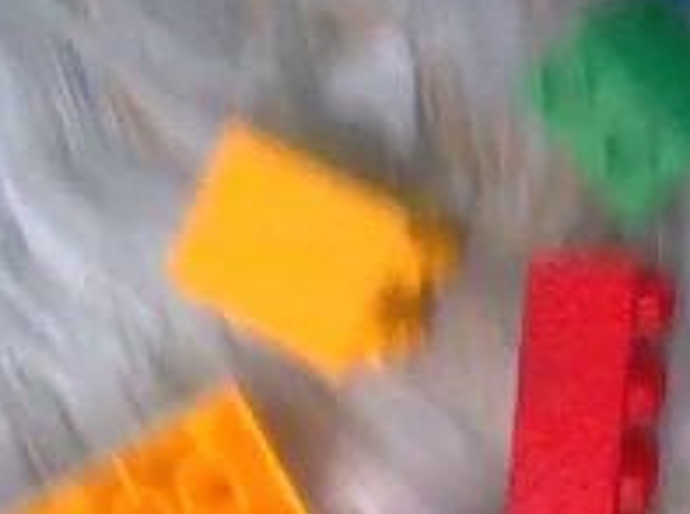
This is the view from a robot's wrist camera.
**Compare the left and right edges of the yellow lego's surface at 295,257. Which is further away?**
left

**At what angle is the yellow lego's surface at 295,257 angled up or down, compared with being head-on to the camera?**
3° down

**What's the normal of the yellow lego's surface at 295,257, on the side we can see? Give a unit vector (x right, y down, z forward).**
(-0.34, 0.05, -0.94)

